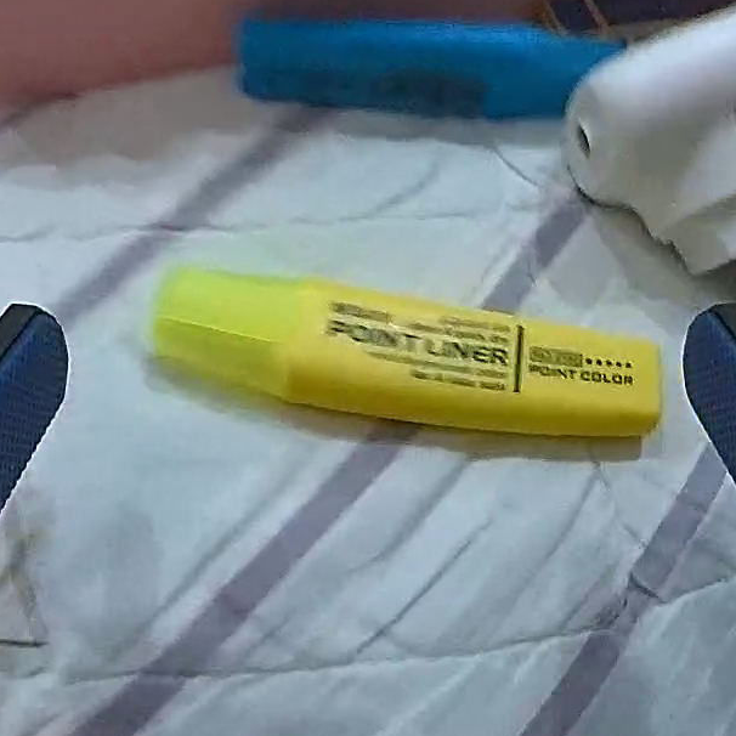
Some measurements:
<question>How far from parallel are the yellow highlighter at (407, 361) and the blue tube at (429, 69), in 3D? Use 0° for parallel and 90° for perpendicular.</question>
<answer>9°.</answer>
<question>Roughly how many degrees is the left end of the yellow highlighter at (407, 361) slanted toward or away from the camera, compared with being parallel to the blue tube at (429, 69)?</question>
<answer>2° away.</answer>
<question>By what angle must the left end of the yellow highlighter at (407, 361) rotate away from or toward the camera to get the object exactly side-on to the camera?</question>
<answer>Turn it 4° away from the camera.</answer>
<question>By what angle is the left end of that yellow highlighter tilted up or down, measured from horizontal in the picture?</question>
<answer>10° up.</answer>
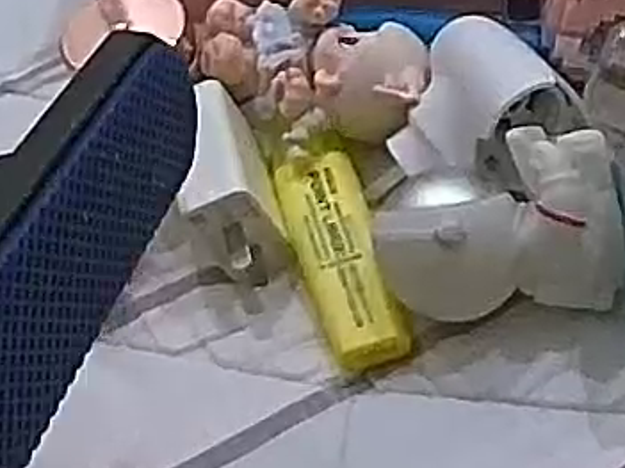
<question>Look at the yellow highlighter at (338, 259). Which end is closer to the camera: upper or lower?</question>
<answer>Lower.</answer>
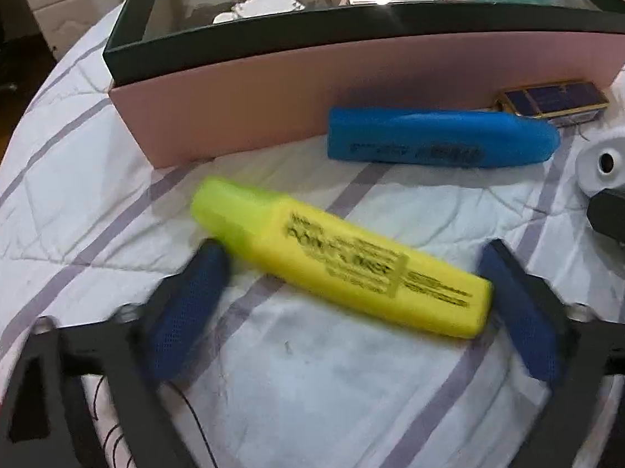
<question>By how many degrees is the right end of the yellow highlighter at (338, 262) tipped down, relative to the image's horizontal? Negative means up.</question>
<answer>22</answer>
